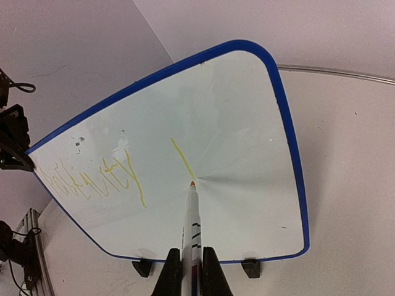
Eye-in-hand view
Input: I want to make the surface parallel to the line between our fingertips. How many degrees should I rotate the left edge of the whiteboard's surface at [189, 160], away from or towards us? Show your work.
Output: Normal (right, down, forward): (-0.23, 0.54, -0.81)
Line between the fingertips: (1.00, -0.01, 0.02)
Result: Turn it towards us by 15°.
